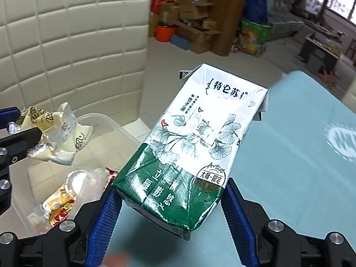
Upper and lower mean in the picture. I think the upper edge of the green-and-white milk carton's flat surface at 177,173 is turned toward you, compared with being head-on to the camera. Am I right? no
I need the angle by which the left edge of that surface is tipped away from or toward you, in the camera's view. 5 degrees toward
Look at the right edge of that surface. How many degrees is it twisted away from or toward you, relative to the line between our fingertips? 3 degrees away
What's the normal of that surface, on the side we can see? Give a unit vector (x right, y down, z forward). [0.08, -0.57, -0.82]
